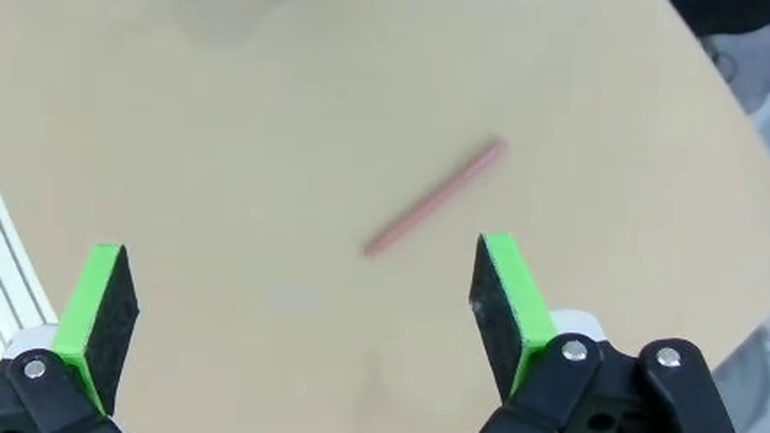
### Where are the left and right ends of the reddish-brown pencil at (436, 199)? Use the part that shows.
(364, 253) and (506, 142)

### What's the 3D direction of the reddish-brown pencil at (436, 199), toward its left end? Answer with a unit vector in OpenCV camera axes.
x=-0.79, y=0.60, z=-0.06

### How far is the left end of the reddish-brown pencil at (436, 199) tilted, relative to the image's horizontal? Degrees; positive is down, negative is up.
38

